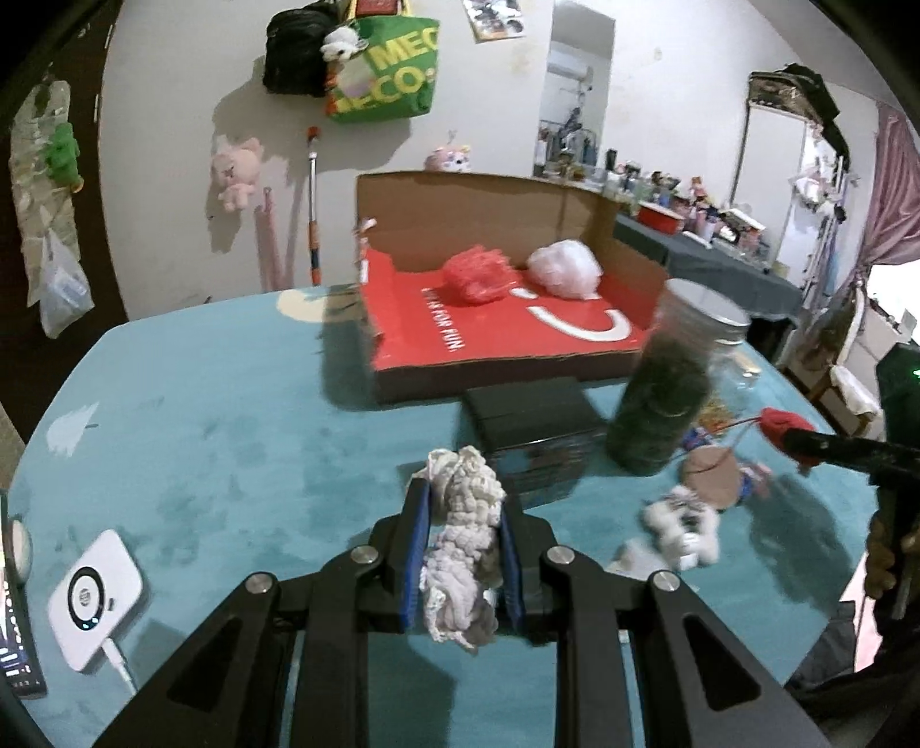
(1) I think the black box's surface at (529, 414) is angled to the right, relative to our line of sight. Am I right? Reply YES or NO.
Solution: YES
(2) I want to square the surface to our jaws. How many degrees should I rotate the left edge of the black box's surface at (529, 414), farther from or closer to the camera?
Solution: turn it farther from the camera by 6°
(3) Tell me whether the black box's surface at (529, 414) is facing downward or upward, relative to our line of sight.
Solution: upward
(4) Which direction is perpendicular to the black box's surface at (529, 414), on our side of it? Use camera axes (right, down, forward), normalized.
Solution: [0.11, -0.77, -0.63]
